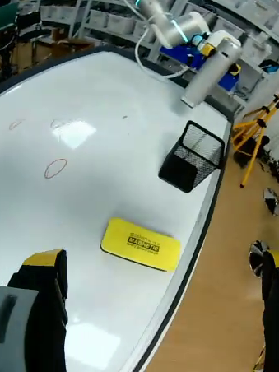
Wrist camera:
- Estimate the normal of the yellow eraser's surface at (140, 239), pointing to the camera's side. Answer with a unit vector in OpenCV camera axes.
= x=0.27, y=-0.46, z=-0.85
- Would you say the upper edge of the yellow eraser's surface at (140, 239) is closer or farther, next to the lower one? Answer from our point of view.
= farther
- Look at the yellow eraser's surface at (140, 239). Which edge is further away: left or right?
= right
